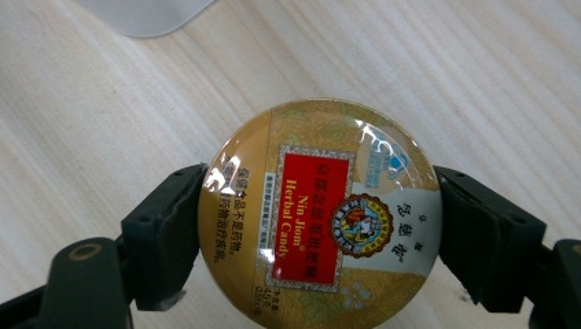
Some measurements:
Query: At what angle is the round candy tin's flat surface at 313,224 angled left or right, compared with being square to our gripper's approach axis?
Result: 0 deg
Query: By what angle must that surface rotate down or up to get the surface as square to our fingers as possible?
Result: turn it down by 13 deg
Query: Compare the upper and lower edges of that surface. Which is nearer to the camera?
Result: upper
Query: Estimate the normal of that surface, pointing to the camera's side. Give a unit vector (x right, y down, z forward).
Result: x=0.01, y=0.08, z=-1.00
